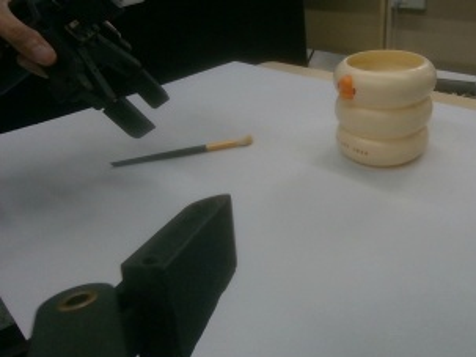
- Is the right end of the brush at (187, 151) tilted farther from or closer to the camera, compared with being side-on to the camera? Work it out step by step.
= Ends: right (252, 140); left (112, 165)
Axis, left to right (right, down, forward): (0.98, -0.20, -0.10)
Result: closer
